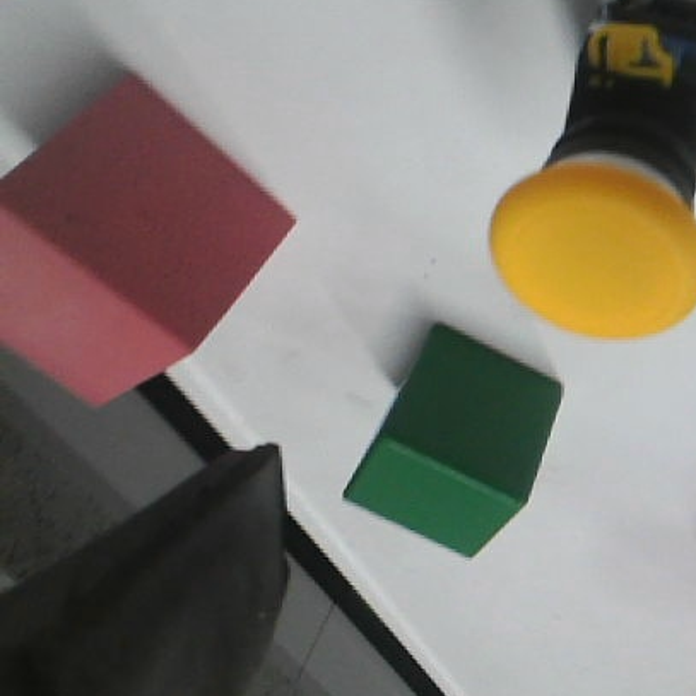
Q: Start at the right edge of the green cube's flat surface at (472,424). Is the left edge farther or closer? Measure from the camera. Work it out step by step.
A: Normal (right, down, forward): (0.23, -0.52, -0.83)
Result: closer
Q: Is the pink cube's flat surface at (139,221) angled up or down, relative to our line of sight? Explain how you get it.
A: Normal (right, down, forward): (0.60, -0.28, -0.75)
Result: up
